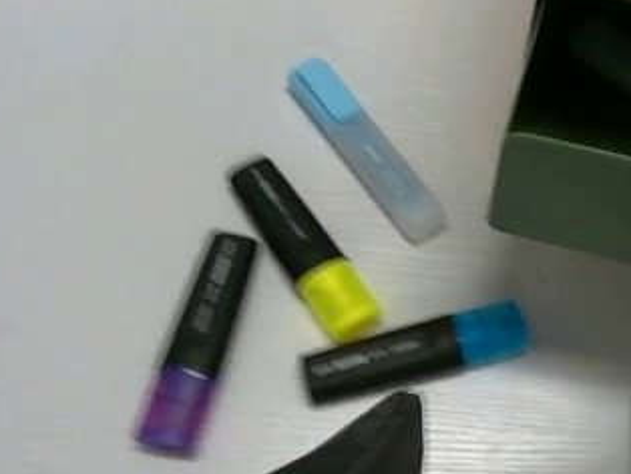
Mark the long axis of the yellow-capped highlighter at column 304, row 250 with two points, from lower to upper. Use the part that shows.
column 360, row 333 and column 244, row 163
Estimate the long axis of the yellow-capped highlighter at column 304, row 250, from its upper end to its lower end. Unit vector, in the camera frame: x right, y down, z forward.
x=0.49, y=0.73, z=-0.47
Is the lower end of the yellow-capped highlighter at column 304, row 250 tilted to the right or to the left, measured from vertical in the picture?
Right.
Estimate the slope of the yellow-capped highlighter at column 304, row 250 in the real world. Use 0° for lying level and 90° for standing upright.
2°.
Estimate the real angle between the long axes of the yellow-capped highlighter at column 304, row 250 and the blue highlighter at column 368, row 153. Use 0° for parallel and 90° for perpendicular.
7°.
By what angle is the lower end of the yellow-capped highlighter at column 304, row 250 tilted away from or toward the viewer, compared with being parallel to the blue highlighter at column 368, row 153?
Toward by 7°.
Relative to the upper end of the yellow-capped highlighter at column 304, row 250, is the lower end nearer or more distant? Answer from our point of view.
Nearer.
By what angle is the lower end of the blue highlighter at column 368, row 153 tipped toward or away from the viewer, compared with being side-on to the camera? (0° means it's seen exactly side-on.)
Toward by 25°.
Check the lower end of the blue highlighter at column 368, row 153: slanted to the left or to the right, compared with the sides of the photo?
Right.
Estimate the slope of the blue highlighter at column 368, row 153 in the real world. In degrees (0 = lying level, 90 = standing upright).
5°.
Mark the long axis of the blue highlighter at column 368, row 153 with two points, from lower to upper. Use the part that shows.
column 432, row 237 and column 299, row 64
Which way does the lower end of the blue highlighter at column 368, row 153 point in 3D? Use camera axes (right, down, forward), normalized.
x=0.54, y=0.76, z=-0.37
